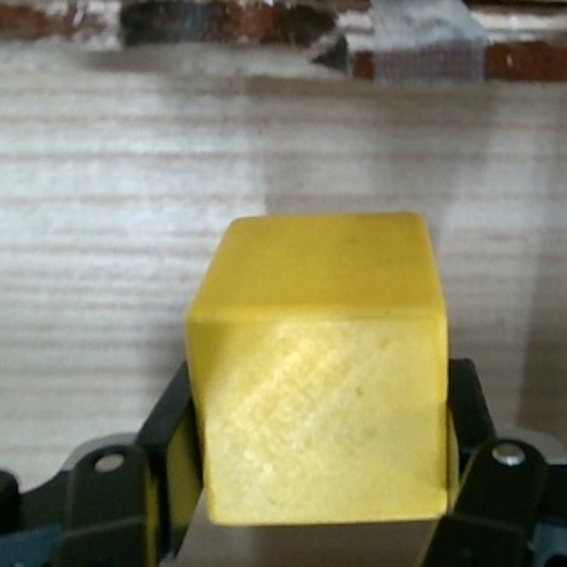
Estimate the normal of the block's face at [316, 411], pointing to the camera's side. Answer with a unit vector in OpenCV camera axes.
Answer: [-0.10, 0.40, -0.91]
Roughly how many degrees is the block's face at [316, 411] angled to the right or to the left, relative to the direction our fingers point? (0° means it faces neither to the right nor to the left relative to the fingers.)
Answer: To the right by 1°
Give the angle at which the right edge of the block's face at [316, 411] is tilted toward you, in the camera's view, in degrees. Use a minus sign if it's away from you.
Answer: 3
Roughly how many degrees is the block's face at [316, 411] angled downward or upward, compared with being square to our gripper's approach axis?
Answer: Downward by 5°
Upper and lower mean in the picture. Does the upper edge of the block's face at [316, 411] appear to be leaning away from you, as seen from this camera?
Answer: No
